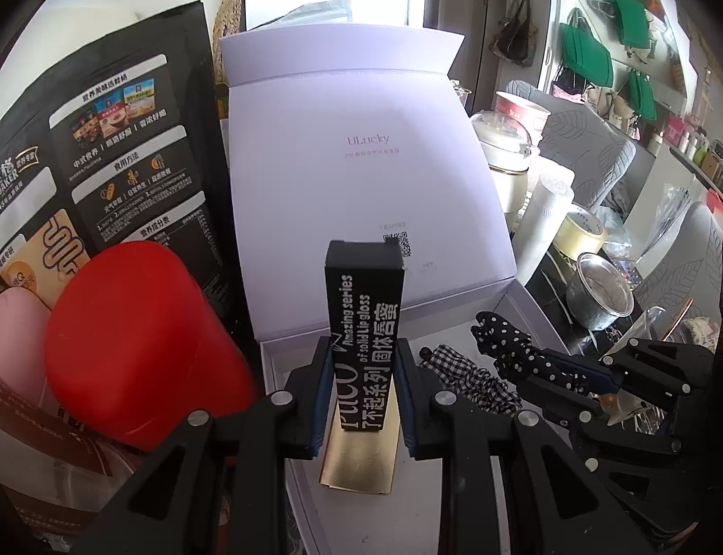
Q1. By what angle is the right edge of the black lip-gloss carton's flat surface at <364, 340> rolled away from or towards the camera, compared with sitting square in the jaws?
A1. 4° towards.

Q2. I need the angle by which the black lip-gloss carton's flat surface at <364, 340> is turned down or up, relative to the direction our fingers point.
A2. 17° down.

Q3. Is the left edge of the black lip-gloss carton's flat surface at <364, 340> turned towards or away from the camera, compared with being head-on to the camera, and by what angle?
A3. 3° away.

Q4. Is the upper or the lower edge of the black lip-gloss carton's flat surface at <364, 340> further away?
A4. Lower.

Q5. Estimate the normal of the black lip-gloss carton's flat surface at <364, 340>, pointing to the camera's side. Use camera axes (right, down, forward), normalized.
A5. x=-0.05, y=0.55, z=-0.84

